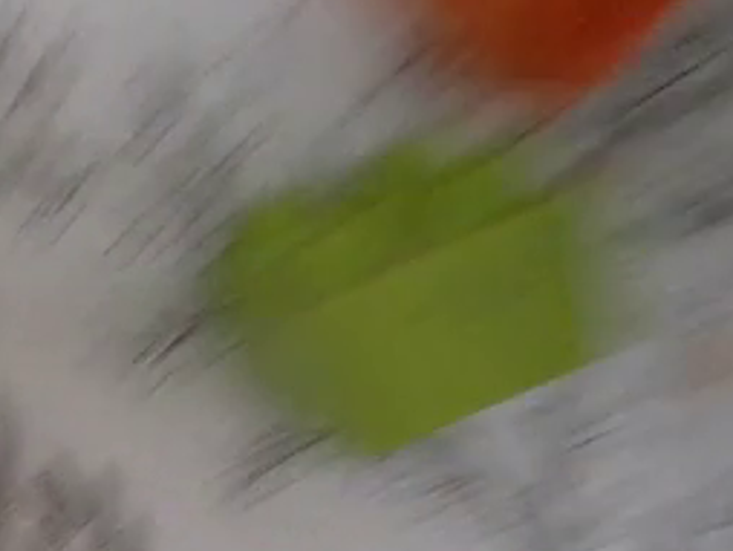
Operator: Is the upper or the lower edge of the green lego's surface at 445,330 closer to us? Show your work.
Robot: Normal (right, down, forward): [0.48, 0.14, -0.87]
Result: upper
